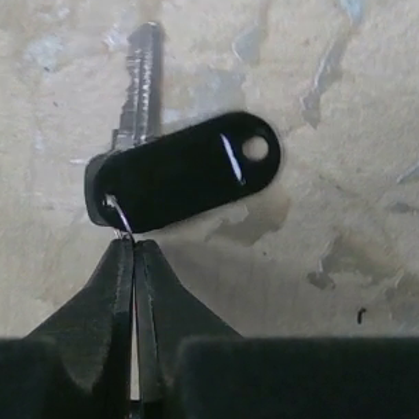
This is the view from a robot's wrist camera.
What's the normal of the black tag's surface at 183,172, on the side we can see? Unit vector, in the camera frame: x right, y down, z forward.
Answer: (-0.08, 0.28, -0.96)
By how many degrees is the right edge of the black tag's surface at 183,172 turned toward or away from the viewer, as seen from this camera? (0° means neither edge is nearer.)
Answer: 7 deg toward
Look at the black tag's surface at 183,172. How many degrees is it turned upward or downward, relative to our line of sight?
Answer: 13 deg down
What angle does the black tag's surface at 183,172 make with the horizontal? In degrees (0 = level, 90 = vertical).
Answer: 5 deg
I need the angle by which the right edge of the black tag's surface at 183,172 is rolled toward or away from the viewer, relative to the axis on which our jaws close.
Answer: 11 deg toward
